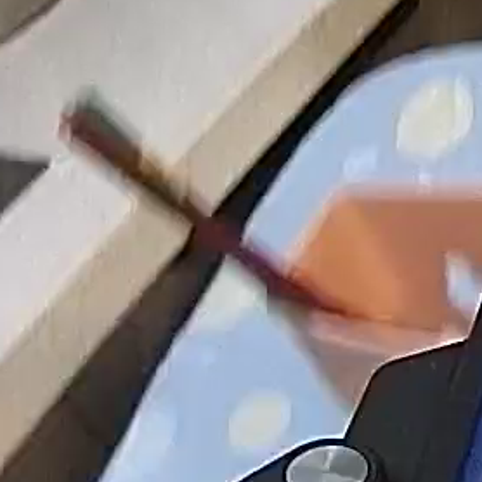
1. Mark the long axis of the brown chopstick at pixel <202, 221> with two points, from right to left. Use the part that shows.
<342, 328> and <67, 108>
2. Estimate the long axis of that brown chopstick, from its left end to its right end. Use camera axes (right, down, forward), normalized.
(0.76, 0.57, 0.31)
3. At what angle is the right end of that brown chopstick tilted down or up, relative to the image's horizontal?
39° down
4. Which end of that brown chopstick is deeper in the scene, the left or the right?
right
